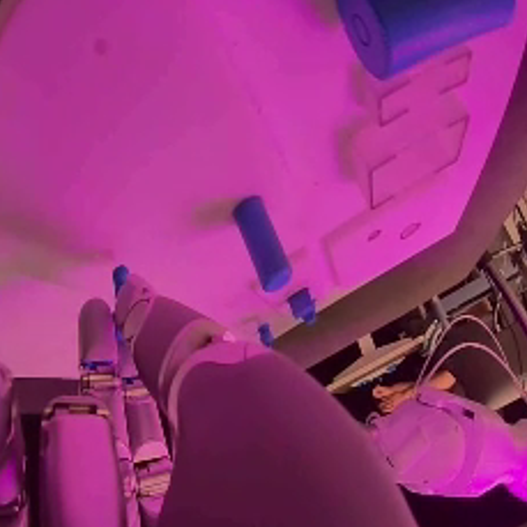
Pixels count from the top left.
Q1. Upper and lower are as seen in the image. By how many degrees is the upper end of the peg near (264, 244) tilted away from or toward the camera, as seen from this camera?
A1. Away from the camera by 32 deg

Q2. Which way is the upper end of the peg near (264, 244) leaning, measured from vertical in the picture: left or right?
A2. Left

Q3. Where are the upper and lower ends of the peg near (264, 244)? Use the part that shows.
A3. (244, 200) and (282, 289)

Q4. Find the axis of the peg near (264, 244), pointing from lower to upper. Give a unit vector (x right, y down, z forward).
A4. (-0.38, -0.78, 0.49)

